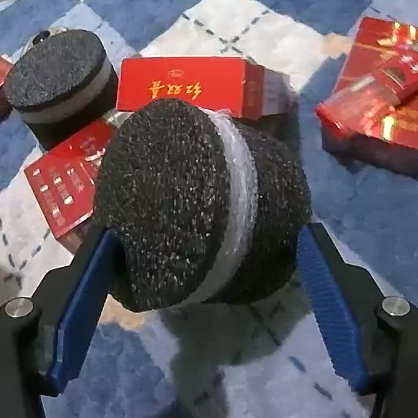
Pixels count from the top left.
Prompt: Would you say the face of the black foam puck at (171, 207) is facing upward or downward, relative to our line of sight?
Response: Upward

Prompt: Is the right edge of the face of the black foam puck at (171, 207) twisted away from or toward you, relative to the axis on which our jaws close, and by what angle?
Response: Toward me by 35 deg

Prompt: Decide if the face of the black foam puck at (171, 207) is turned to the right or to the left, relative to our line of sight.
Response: To the left

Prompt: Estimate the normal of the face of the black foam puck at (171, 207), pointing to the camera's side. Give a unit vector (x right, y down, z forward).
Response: [-0.57, -0.15, -0.81]

